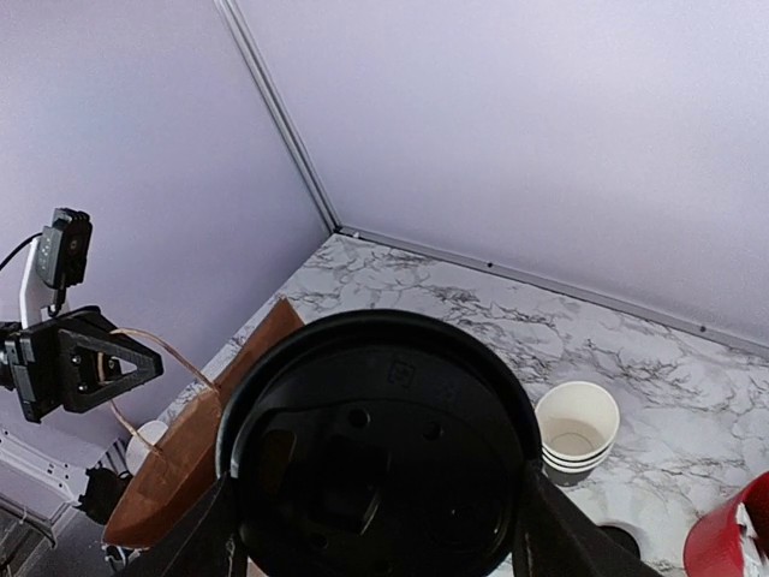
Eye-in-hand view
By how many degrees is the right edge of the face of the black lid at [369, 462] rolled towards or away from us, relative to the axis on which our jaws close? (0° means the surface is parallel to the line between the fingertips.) 0°
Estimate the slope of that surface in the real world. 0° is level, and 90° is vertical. 38°
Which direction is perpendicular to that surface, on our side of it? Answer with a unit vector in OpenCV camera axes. [0.02, -0.22, -0.98]
